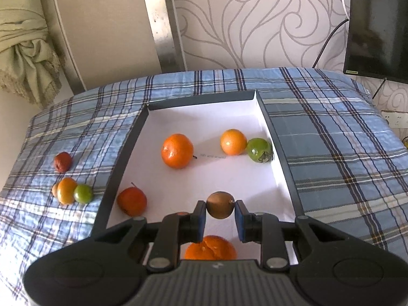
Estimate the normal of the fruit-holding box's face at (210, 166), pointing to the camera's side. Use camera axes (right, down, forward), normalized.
(-0.15, -0.68, -0.71)

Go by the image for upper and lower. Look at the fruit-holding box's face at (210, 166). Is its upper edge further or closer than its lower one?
Further.

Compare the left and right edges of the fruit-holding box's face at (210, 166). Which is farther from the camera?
Left.

